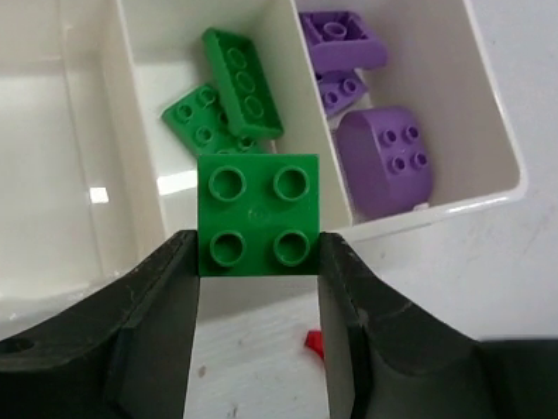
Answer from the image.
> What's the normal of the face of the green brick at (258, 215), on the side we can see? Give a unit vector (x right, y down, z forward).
(-0.01, -0.01, -1.00)
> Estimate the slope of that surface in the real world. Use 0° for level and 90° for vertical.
26°
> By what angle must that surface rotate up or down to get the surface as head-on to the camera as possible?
0°
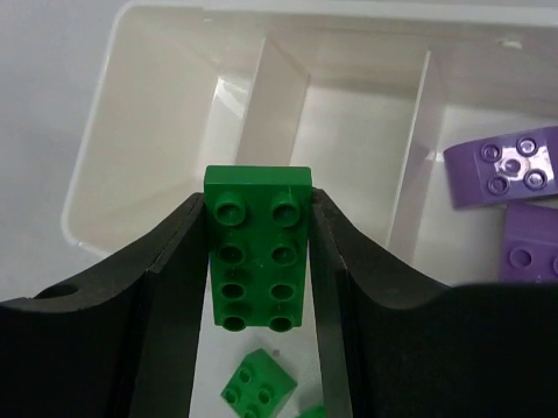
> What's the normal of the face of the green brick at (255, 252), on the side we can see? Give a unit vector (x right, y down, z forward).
(0.03, 0.54, -0.84)
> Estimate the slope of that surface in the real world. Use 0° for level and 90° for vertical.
45°
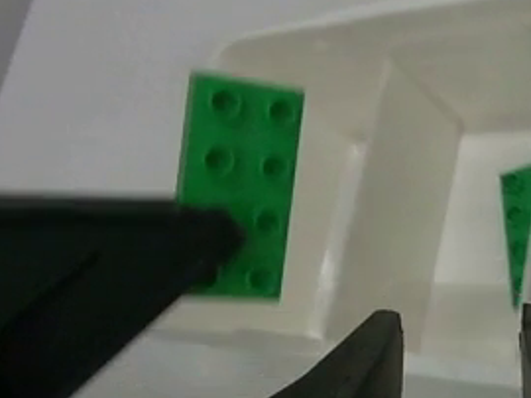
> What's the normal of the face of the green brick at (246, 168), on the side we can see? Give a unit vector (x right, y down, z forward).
(0.21, -0.03, -0.98)
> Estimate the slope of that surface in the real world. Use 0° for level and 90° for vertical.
61°
